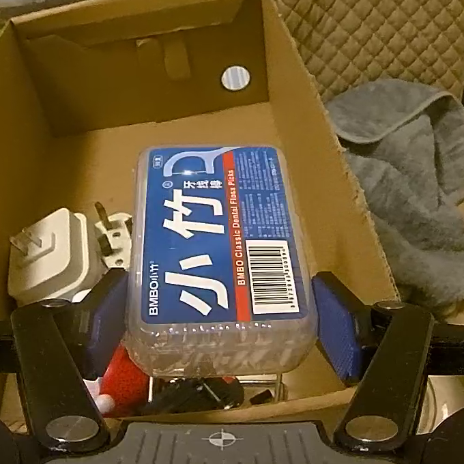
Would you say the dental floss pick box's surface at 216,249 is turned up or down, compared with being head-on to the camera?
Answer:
up
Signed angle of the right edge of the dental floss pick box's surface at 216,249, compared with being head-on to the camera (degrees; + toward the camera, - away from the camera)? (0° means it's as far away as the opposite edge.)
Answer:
-1
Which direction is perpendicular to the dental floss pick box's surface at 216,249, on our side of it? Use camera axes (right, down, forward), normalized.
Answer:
x=0.04, y=-0.62, z=-0.78
